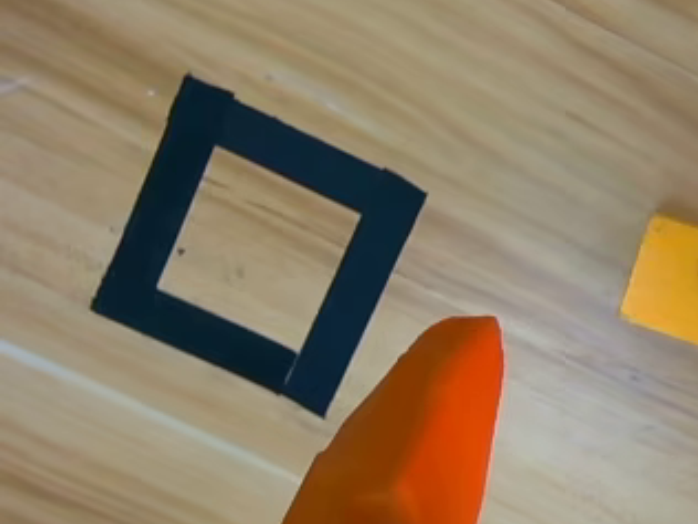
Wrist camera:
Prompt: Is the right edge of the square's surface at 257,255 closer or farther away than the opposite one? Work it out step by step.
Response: Normal (right, down, forward): x=-0.36, y=0.11, z=-0.93
Result: closer

